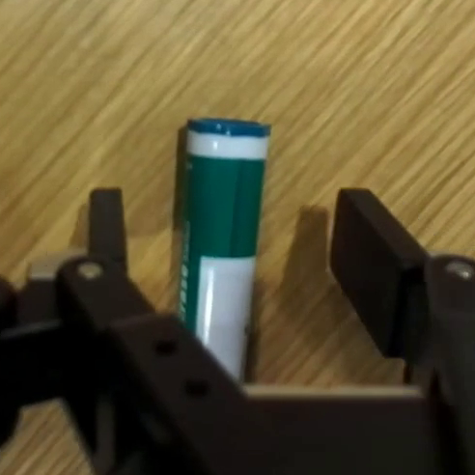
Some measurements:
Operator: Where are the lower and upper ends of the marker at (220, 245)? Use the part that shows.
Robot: (213, 376) and (226, 119)
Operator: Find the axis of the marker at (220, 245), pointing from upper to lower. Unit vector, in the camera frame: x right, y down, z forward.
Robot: (-0.06, 0.96, 0.27)
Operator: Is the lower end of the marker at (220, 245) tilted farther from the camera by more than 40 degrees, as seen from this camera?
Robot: no
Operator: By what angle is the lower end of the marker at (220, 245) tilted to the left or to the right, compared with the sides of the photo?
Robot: 3 degrees left
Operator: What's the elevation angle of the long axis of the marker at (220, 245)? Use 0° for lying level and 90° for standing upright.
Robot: 2 degrees
